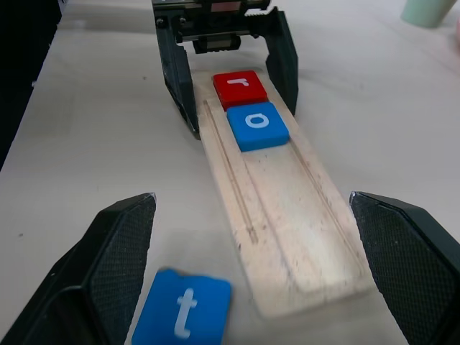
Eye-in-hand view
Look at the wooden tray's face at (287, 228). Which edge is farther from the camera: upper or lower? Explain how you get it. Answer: Normal (right, down, forward): x=0.07, y=-0.65, z=-0.76
Result: The upper edge.
